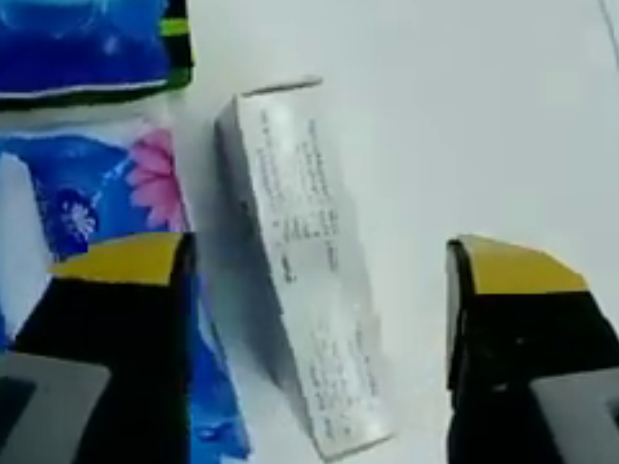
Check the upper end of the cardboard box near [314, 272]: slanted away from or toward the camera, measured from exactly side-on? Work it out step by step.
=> Ends: upper [266, 88]; lower [369, 450]
Axis, lower to upper (right, down, forward): [-0.25, -0.95, -0.18]
Result: Toward
